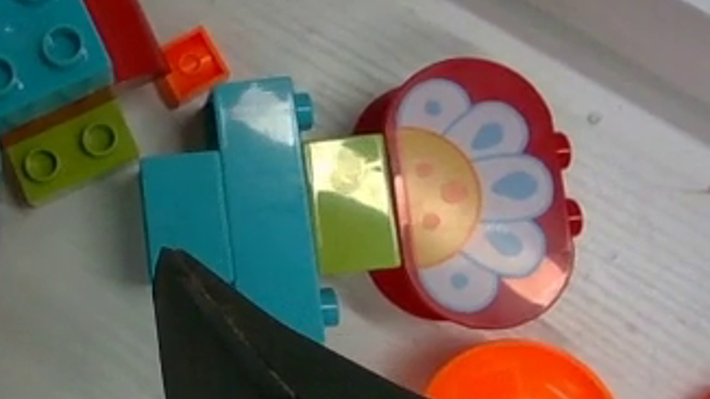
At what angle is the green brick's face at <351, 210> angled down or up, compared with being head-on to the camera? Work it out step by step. Normal (right, down, forward): [0.22, -0.06, -0.97]
Result: 3 degrees up
